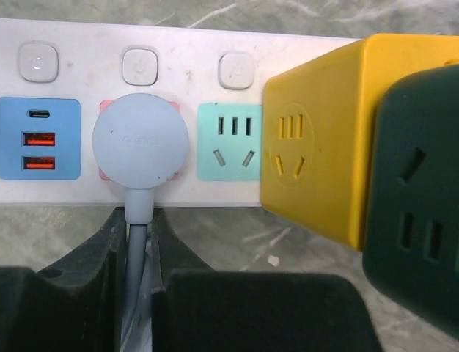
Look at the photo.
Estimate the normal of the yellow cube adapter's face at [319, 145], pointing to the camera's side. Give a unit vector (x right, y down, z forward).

(-0.93, 0.03, -0.36)

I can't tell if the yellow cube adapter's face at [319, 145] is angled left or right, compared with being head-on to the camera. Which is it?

Left

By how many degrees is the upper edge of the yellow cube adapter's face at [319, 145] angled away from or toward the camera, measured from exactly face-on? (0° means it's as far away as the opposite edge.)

0°

